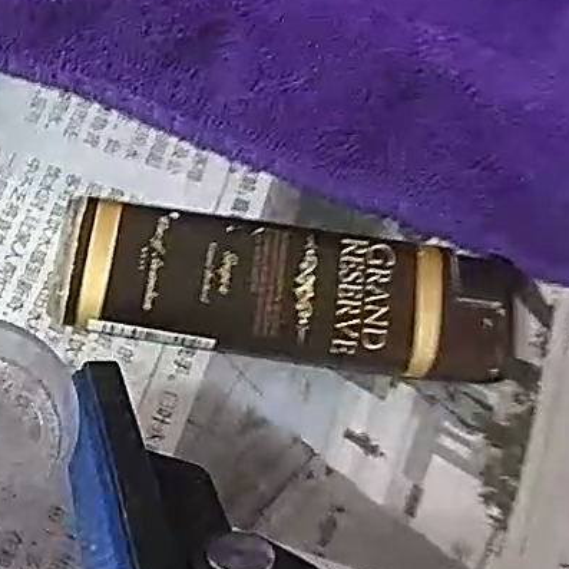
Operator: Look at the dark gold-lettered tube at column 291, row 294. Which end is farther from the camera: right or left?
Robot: The right end.
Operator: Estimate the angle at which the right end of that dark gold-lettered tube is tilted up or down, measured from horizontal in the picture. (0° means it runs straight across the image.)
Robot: Down by 9°.
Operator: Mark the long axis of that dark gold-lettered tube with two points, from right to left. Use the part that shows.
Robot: column 515, row 329 and column 66, row 255
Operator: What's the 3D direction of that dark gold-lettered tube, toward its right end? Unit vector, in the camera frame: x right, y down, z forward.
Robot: (0.97, 0.17, 0.18)
